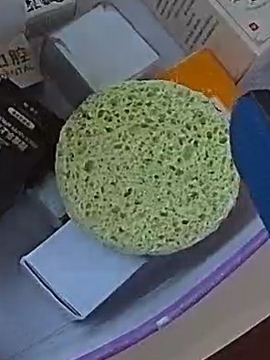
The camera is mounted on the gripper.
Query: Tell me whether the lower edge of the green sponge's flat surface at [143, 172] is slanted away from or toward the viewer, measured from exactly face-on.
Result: toward
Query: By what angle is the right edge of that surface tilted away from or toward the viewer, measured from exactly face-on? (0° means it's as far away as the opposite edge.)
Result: 6° away
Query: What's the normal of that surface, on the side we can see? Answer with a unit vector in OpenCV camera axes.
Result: x=0.09, y=-0.32, z=-0.94
